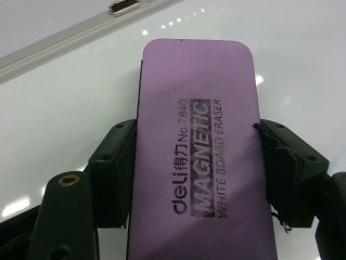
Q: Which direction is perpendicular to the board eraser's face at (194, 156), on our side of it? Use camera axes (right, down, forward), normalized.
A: (0.03, -0.36, -0.93)
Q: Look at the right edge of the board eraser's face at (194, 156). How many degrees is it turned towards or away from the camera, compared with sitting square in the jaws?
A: 2 deg away from the camera
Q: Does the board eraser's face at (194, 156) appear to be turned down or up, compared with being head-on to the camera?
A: Up
